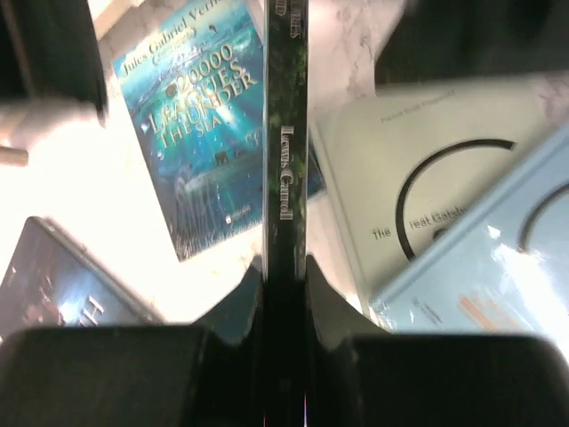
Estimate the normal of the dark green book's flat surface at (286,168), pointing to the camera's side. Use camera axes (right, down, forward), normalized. (0.07, 0.03, -1.00)
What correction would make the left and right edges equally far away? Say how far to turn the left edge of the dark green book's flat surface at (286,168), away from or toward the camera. turn it away from the camera by 4°
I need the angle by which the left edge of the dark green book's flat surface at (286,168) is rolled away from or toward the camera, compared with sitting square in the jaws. toward by 5°
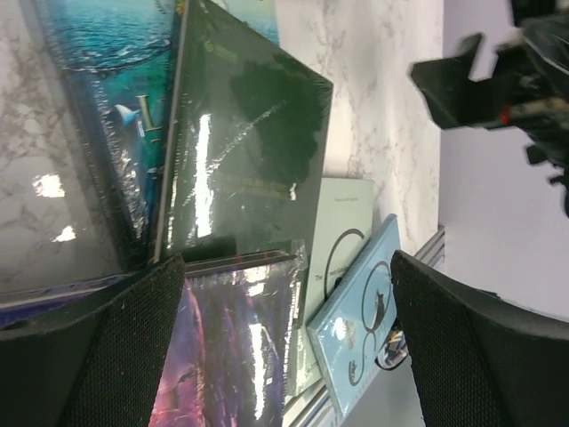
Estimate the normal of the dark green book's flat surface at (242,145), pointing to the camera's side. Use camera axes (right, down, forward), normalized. (0.77, 0.11, -0.62)
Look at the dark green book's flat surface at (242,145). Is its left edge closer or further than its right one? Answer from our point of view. closer
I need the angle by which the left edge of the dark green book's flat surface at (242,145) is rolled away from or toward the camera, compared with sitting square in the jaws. toward by 52°
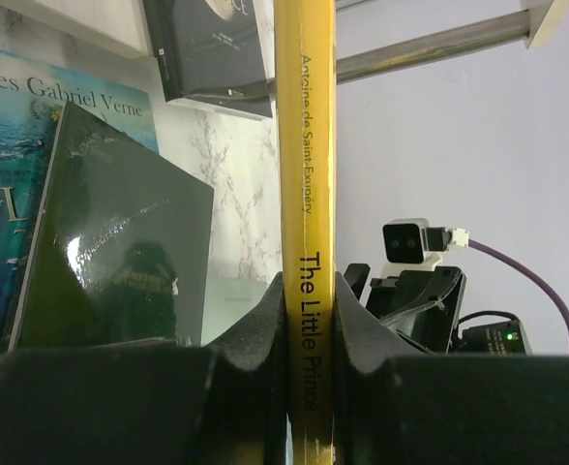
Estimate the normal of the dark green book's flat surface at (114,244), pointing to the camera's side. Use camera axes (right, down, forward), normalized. (0.90, -0.09, -0.42)
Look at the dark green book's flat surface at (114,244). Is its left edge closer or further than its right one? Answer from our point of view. closer
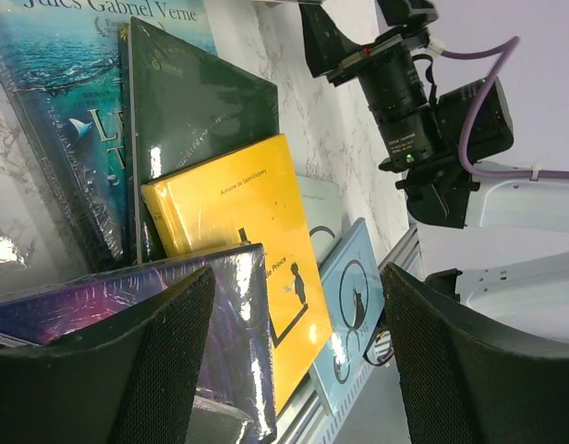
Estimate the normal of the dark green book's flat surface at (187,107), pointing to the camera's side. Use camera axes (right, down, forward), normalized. (0.82, -0.04, -0.57)
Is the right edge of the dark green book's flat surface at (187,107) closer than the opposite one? no
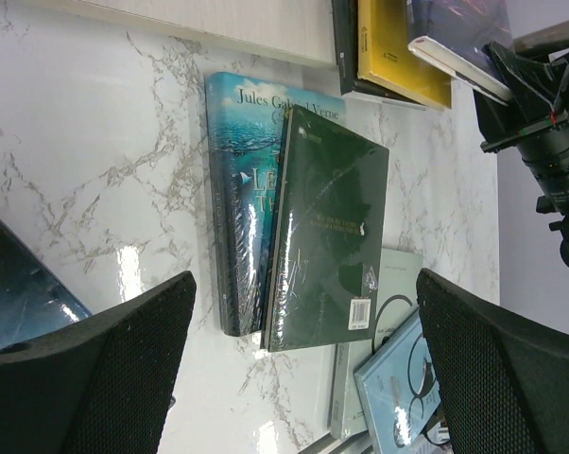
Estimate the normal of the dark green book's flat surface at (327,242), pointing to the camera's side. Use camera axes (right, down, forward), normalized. (0.65, 0.01, -0.76)
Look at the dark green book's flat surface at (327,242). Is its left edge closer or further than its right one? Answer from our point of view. closer
